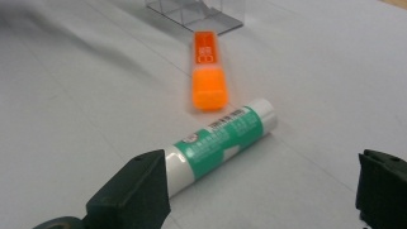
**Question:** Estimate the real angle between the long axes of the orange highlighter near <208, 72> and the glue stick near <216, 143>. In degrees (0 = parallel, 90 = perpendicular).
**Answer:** 57°

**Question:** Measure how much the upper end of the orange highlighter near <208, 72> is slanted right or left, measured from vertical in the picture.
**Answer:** left by 6°

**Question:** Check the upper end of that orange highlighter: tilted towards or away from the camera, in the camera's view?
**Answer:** away from the camera

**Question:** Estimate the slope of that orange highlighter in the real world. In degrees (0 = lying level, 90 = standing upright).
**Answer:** 1°

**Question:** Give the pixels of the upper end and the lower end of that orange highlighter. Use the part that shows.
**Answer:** <203, 31> and <212, 110>

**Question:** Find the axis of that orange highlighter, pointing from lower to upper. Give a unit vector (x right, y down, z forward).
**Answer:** x=-0.05, y=-0.65, z=0.76

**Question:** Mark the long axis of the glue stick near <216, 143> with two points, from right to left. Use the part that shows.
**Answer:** <272, 107> and <158, 180>

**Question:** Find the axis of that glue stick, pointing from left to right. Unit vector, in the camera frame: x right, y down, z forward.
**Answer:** x=0.81, y=-0.47, z=0.37

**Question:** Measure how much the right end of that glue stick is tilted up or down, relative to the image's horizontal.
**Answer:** up by 33°

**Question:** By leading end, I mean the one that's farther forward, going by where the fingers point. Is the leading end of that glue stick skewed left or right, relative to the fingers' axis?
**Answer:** right

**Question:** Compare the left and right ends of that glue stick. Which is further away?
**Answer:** the right end

